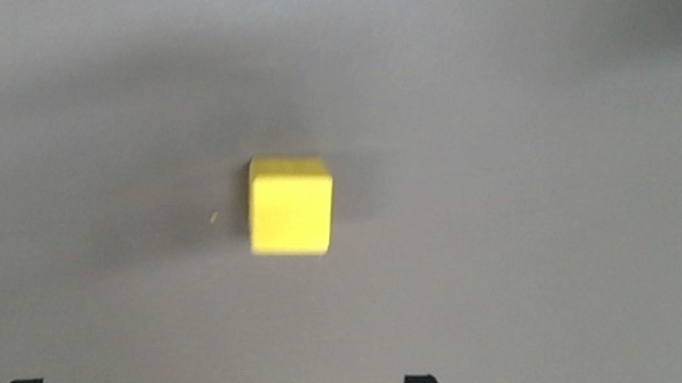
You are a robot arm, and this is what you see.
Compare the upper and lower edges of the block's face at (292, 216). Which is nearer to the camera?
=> The upper edge.
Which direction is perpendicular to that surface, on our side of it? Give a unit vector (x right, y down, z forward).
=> x=0.15, y=0.27, z=-0.95
